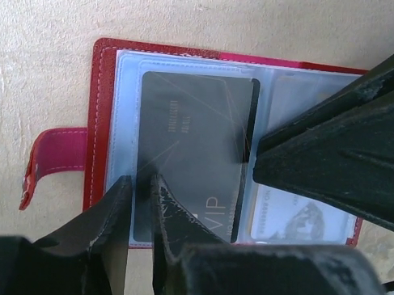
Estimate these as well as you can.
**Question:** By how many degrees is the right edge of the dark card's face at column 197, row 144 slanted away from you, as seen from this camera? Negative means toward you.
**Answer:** 16

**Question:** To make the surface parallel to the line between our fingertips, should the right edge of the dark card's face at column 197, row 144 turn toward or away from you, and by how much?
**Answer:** turn it 8° toward me

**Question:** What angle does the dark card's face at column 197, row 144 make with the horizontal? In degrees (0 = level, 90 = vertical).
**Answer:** 2°

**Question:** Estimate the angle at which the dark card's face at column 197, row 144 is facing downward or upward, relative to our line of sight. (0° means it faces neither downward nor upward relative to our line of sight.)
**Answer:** 14° down

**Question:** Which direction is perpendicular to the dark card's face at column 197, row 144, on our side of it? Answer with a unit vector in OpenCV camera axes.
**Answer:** (0.27, 0.24, -0.93)

